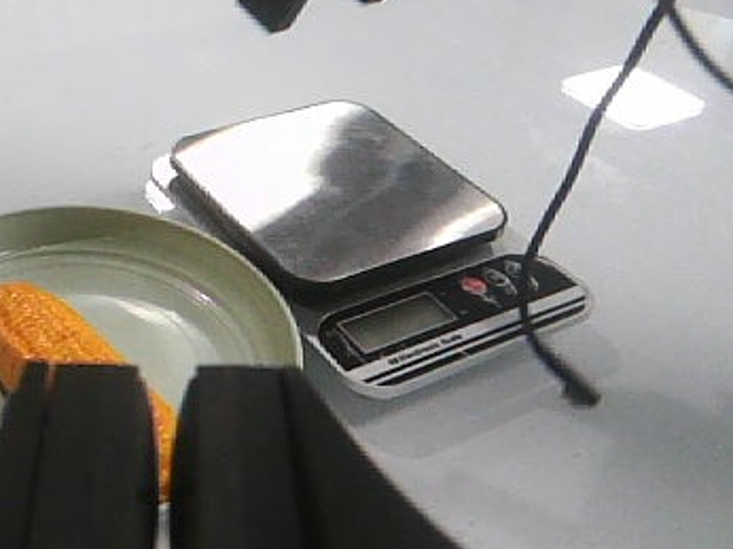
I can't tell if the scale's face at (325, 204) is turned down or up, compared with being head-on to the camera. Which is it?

Up

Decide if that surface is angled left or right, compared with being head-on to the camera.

Right

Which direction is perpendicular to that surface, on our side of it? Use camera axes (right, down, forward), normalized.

x=0.18, y=-0.78, z=-0.60

